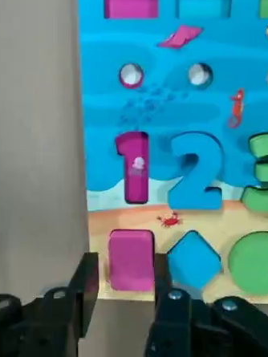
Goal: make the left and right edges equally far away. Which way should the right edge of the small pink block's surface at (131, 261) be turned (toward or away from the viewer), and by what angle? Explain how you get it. Normal (right, down, forward): [-0.08, 0.24, -0.97]
Result: Turn it away from the viewer by 6°
